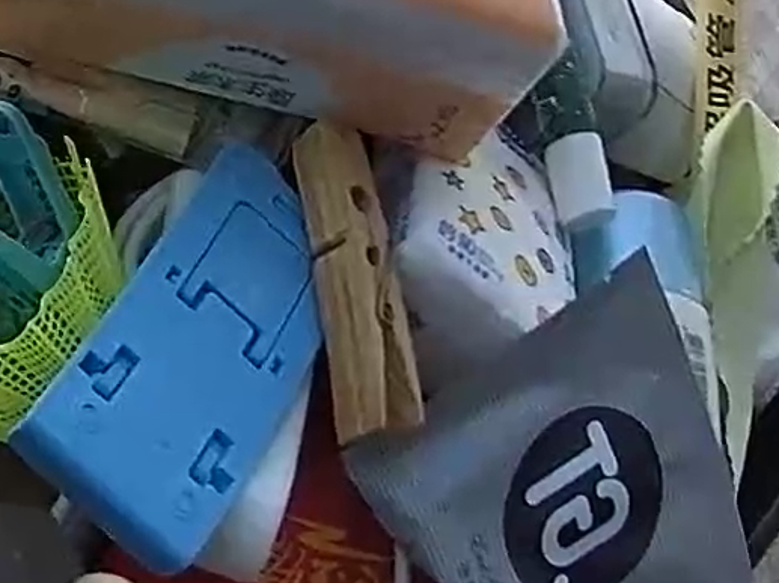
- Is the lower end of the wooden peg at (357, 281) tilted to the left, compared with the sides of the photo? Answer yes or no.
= no
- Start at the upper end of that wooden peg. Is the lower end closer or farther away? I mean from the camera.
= closer
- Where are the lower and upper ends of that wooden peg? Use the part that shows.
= (378, 442) and (324, 122)
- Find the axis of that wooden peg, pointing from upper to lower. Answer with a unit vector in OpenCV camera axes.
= x=0.20, y=0.94, z=-0.27
